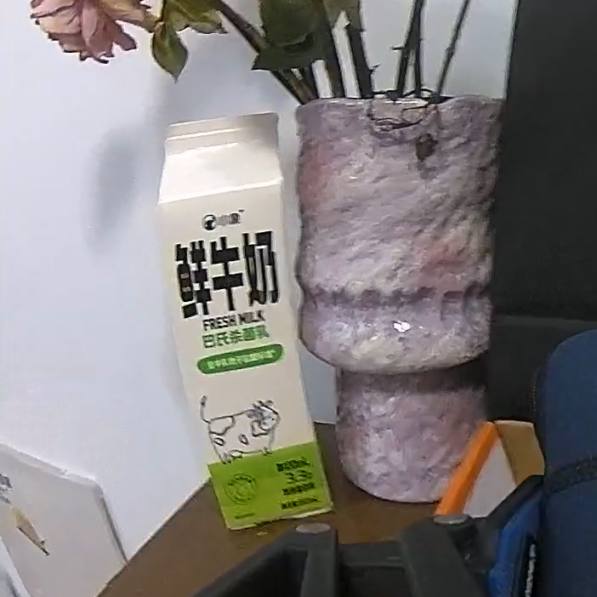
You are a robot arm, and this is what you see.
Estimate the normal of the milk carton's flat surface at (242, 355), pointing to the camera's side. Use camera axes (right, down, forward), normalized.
(0.06, 0.24, -0.97)
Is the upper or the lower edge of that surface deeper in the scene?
Lower
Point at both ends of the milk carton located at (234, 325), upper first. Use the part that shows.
(216, 118) and (281, 526)
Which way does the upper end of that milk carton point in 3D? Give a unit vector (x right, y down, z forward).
(-0.13, -0.96, -0.23)
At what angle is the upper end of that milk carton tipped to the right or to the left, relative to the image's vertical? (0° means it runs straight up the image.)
9° left
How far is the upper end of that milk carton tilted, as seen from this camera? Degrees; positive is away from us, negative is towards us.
-16
